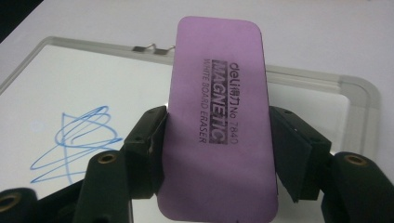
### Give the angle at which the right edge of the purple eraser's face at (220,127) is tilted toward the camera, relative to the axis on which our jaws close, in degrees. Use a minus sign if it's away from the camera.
1

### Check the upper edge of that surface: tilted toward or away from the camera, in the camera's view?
Away from the camera

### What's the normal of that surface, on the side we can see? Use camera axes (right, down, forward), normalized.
x=-0.01, y=-0.33, z=-0.94

